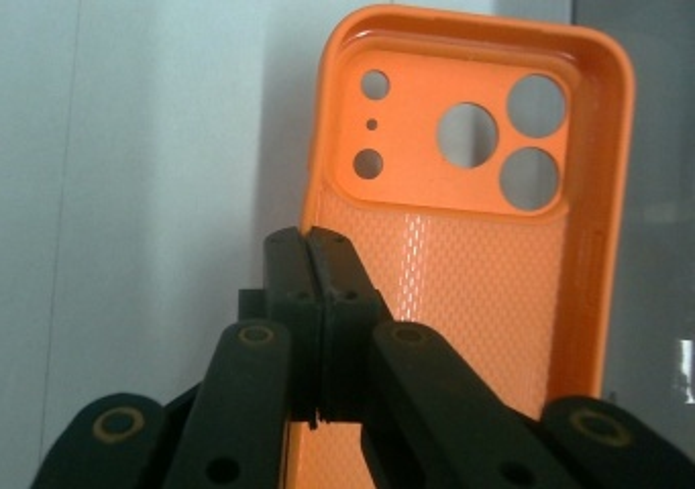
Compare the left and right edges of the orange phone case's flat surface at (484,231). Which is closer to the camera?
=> Left
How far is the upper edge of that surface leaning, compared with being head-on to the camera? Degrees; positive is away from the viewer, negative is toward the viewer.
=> -4
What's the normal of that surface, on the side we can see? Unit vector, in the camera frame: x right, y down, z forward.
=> x=0.14, y=0.09, z=-0.99
